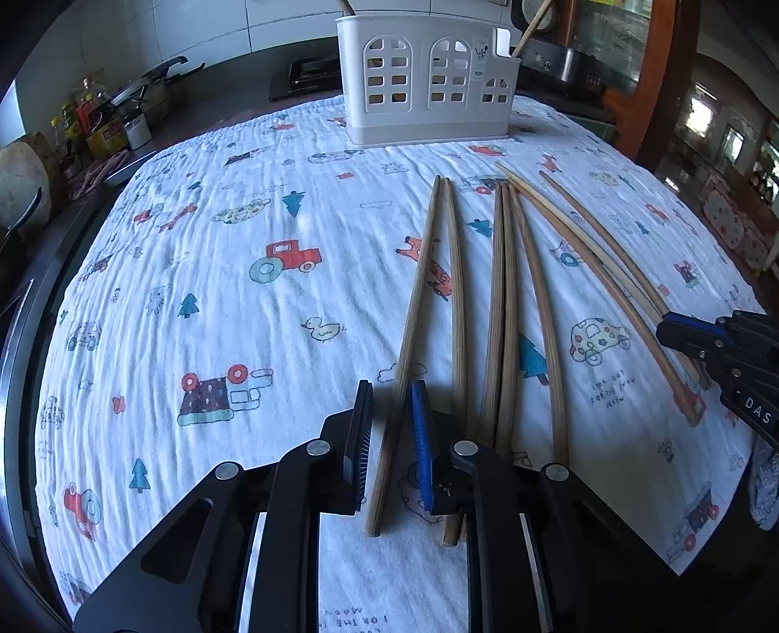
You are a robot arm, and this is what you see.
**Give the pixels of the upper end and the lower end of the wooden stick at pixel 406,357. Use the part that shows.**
437,175 and 369,535

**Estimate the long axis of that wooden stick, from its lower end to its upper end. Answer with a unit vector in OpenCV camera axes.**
(0.19, -0.82, 0.54)

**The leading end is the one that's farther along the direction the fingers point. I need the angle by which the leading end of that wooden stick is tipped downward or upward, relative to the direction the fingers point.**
41° upward

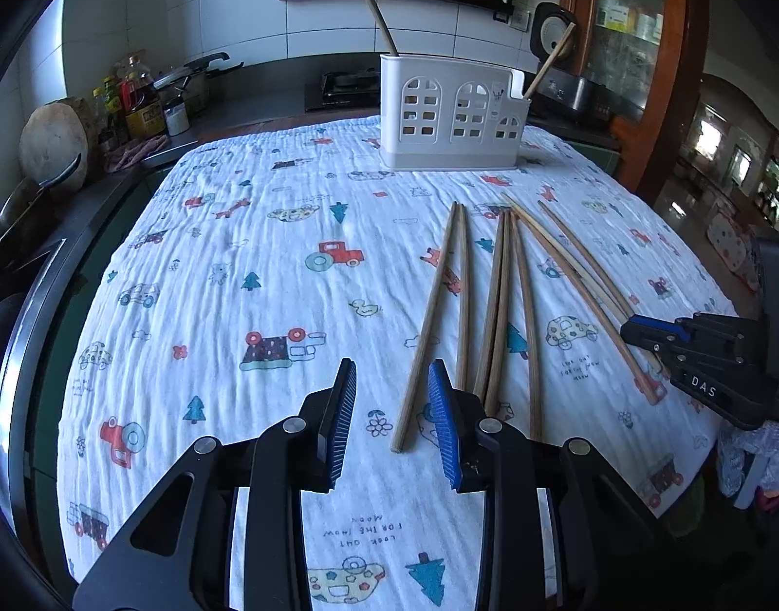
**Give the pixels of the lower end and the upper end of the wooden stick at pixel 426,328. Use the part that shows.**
394,452 and 454,202

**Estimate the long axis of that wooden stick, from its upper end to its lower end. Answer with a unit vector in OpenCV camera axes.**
(-0.26, 0.75, -0.61)

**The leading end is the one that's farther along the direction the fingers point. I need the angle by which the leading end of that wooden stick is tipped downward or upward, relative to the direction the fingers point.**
33° upward

